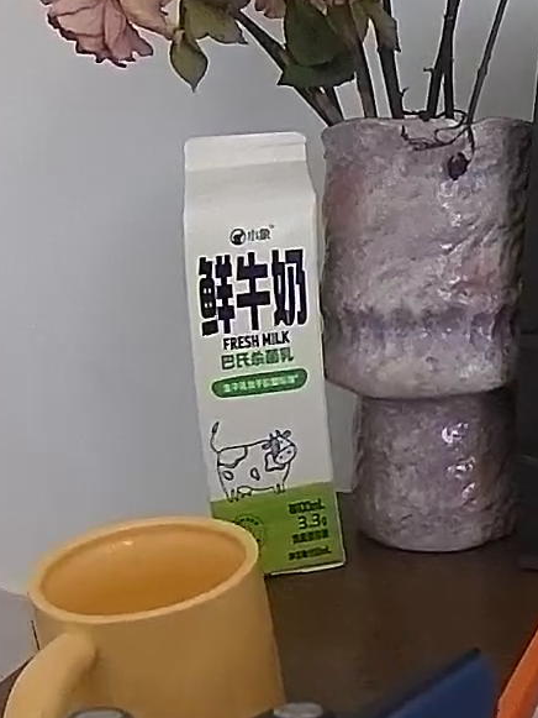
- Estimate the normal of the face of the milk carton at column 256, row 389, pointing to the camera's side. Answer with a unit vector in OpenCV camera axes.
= (0.09, 0.15, -0.98)
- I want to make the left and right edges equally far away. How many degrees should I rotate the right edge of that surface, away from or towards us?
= Turn it 5 degrees towards us.
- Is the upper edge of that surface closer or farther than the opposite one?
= Closer.
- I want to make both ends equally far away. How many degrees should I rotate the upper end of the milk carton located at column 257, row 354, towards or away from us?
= Turn it 8 degrees away from us.
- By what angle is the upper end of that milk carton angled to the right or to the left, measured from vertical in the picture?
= 3 degrees to the left.
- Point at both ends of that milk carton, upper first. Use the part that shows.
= column 254, row 132 and column 280, row 575
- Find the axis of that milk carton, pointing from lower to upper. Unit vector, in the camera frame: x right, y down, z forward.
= (-0.07, -0.99, -0.14)
